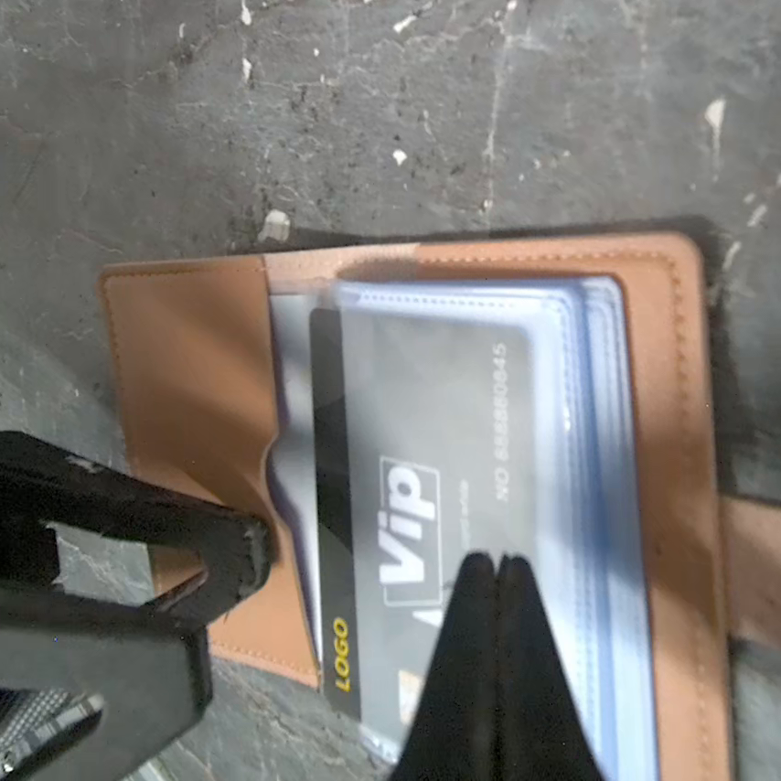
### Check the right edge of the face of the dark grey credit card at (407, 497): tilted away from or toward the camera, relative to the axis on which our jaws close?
toward the camera

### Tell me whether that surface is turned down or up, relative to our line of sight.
down

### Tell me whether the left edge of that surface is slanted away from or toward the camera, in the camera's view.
away from the camera

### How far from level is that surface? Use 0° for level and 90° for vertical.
2°

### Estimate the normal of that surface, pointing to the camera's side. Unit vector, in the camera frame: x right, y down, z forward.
x=-0.67, y=0.24, z=-0.70

